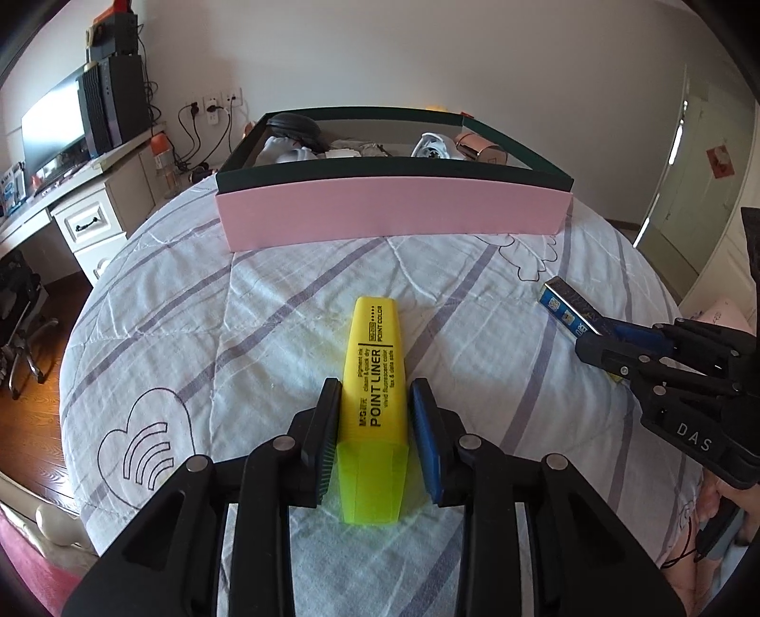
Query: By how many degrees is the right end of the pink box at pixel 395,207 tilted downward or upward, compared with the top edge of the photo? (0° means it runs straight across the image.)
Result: 2° upward.
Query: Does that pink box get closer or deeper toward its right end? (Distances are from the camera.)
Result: Deeper.
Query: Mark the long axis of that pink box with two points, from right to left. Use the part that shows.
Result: 571,216 and 218,225
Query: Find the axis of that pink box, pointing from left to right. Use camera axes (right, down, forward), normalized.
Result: [0.98, -0.10, 0.18]
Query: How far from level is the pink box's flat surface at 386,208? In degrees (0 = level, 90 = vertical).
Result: 90°.
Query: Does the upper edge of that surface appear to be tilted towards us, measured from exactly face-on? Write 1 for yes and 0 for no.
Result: 1
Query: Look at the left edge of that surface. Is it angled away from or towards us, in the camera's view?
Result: Towards us.
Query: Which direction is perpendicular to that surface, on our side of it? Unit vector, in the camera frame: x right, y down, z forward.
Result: [0.20, 0.72, -0.67]
